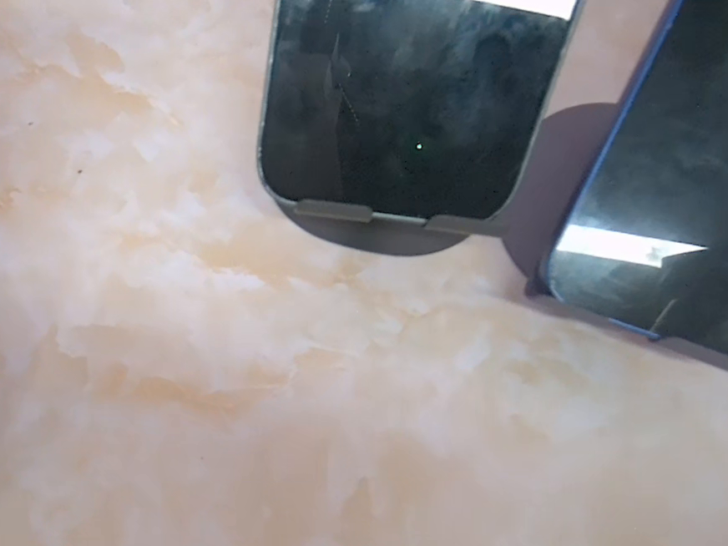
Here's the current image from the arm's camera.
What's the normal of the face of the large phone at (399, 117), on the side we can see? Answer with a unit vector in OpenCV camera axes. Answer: [0.11, 0.20, -0.97]
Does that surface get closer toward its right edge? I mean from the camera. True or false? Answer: False
